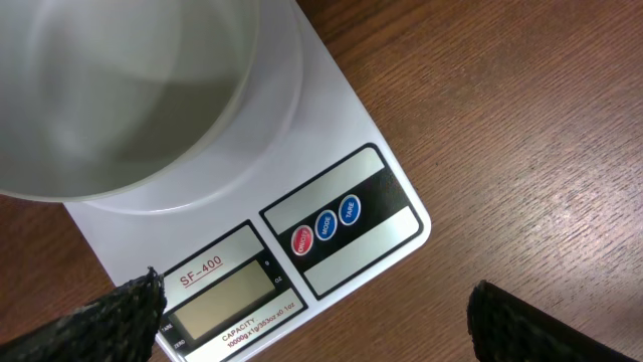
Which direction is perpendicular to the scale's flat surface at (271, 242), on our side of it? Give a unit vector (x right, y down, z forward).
x=0.09, y=0.06, z=-0.99
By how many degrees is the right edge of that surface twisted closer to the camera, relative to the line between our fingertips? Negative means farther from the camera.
-5
